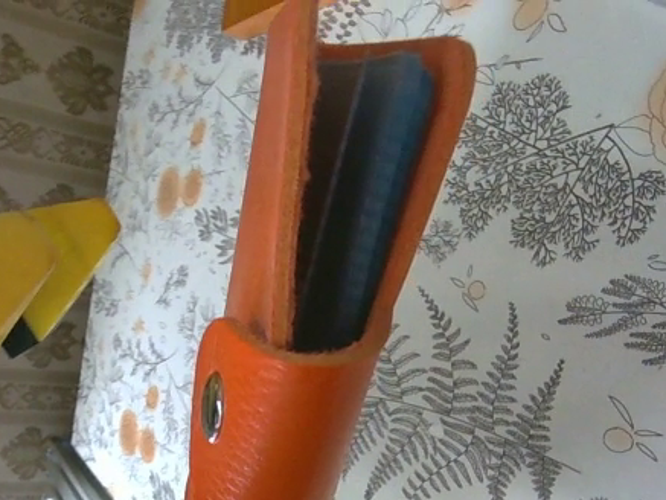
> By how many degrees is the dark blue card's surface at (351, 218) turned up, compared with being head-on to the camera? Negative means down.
6
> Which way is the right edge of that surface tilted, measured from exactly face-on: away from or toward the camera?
toward
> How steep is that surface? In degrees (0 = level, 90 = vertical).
30°
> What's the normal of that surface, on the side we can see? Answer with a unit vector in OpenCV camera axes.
x=-0.32, y=-0.06, z=-0.95
